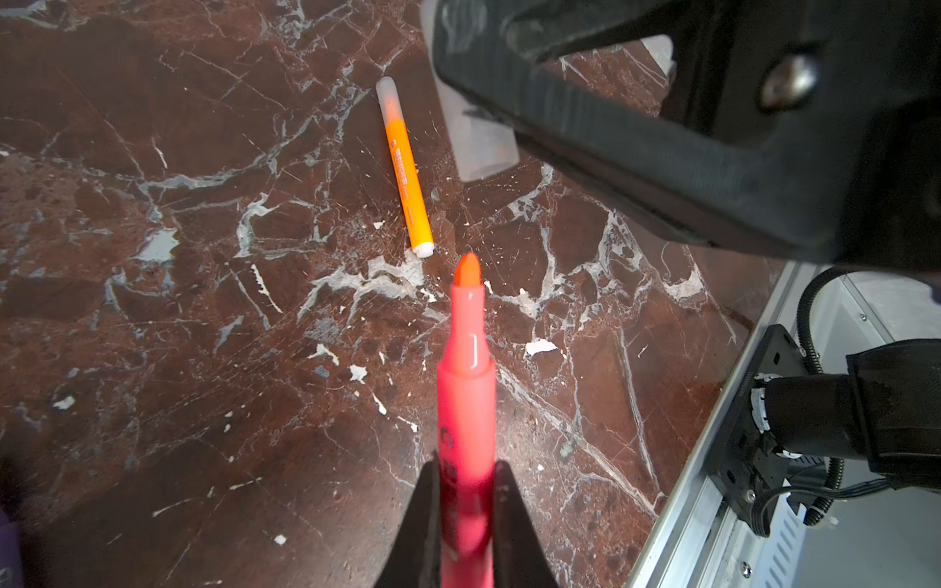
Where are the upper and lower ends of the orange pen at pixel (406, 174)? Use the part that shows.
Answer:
(383, 77) and (425, 257)
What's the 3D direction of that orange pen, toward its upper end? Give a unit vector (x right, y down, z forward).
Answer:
x=-0.26, y=-0.94, z=0.20
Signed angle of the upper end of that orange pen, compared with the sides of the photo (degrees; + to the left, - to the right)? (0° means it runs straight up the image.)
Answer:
13
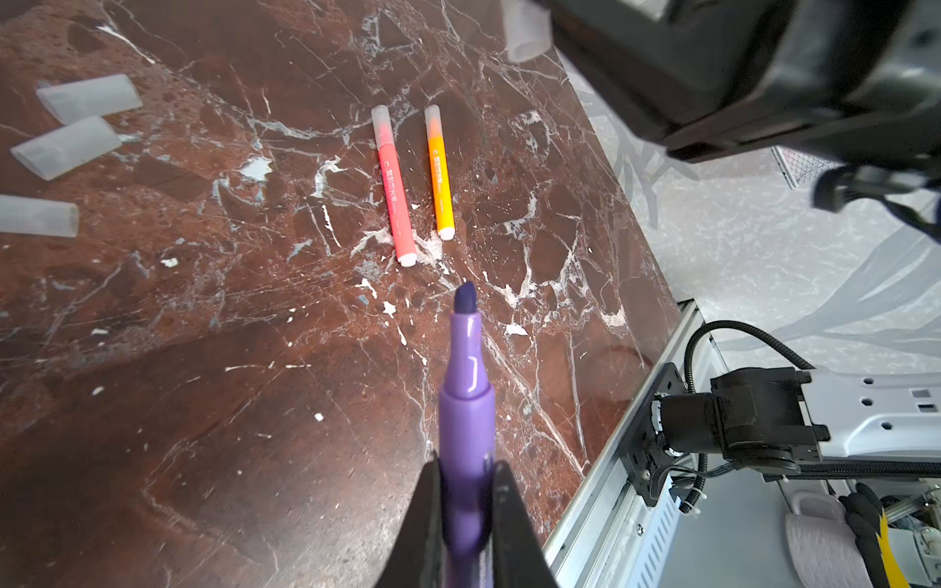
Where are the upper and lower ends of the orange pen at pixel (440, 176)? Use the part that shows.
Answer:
(431, 105) and (447, 240)
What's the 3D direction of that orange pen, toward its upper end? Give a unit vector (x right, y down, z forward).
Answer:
x=-0.14, y=-0.95, z=0.29
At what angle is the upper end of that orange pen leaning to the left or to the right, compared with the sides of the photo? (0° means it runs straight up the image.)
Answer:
7° to the left
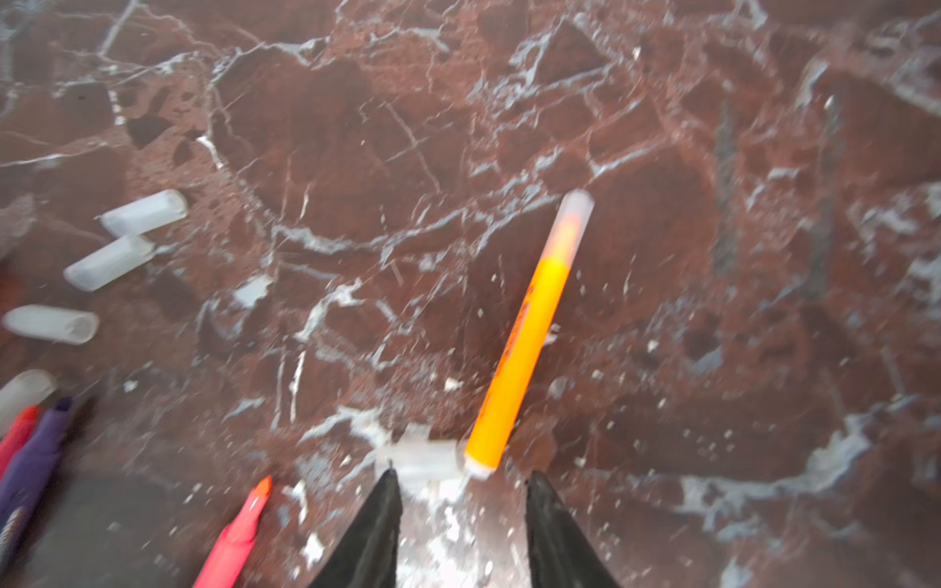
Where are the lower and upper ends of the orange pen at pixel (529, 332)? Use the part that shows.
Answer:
(475, 477) and (582, 190)
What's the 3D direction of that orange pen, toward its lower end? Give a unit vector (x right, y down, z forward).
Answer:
x=-0.40, y=0.90, z=-0.20
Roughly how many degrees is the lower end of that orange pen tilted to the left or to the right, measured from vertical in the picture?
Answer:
21° to the left
